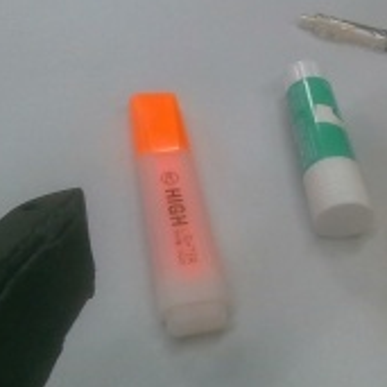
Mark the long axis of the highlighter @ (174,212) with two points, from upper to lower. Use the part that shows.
(148,91) and (201,334)
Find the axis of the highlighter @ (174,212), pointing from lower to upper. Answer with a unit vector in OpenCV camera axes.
(-0.19, -0.77, 0.61)
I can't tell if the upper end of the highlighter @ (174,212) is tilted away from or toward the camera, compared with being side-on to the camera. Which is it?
away
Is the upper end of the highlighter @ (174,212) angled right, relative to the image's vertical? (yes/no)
no
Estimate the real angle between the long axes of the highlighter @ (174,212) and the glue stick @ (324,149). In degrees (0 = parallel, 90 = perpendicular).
9°
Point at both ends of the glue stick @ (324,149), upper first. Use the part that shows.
(300,61) and (347,237)
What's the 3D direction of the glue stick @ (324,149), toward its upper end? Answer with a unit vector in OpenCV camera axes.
(-0.04, -0.80, 0.60)
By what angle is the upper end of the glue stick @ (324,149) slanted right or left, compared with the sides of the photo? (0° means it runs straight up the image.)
left by 15°
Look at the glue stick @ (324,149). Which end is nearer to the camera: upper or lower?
lower
